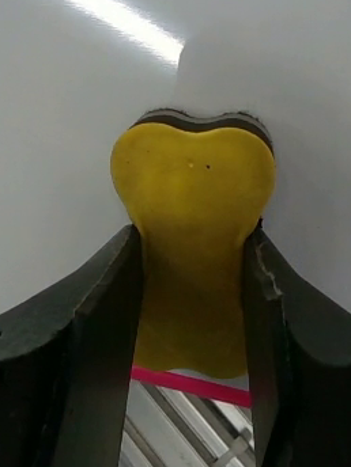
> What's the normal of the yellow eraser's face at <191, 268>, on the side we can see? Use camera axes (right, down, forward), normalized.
x=-0.11, y=0.51, z=-0.85
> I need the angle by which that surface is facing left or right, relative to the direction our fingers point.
3° left.
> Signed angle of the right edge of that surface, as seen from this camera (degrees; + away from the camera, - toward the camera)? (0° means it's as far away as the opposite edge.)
-6
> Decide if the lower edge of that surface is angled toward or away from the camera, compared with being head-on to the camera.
Away.
